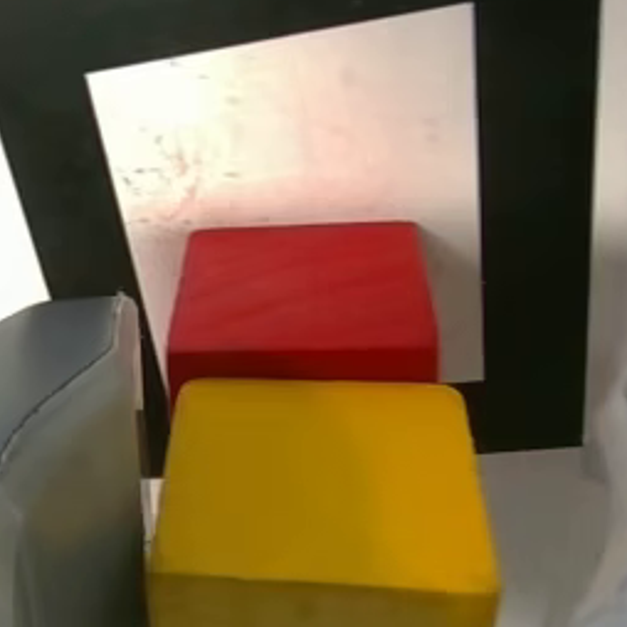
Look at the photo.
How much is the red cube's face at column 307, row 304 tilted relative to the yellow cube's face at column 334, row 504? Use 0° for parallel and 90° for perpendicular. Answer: 5 deg
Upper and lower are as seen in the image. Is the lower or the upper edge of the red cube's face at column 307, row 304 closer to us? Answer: lower
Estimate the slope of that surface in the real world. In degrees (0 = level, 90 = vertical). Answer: 89 deg
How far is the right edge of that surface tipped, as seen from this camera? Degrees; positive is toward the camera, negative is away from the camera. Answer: 3
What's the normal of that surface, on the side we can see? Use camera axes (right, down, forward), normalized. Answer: x=-0.03, y=-0.84, z=-0.54
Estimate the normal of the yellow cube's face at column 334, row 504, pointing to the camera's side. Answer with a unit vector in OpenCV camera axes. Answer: x=-0.01, y=-0.79, z=-0.61
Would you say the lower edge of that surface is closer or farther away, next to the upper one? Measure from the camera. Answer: closer
